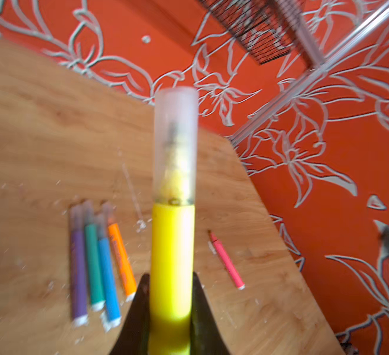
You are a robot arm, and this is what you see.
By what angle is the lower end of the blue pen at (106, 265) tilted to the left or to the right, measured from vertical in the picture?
To the right by 8 deg
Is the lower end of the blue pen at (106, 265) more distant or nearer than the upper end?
Nearer
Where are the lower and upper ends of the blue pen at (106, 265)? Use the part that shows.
(115, 326) and (99, 213)
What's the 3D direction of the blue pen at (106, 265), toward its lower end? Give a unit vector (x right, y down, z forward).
[0.37, 0.83, -0.42]
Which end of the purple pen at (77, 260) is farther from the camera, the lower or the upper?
The upper end
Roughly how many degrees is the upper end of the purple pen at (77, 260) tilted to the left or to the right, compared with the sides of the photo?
To the left by 3 deg
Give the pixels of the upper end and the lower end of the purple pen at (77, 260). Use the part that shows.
(74, 205) and (80, 325)
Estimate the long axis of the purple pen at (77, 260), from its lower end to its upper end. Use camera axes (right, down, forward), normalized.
[-0.36, -0.82, 0.46]
